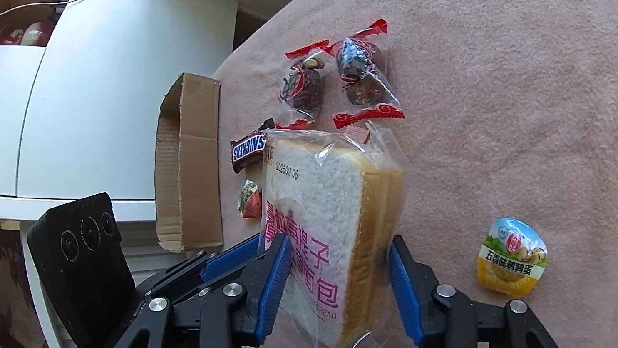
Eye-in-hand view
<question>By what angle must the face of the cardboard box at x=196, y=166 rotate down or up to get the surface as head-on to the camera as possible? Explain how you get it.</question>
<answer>Normal (right, down, forward): (0.77, -0.16, -0.61)
Result: turn it down by 12 degrees</answer>
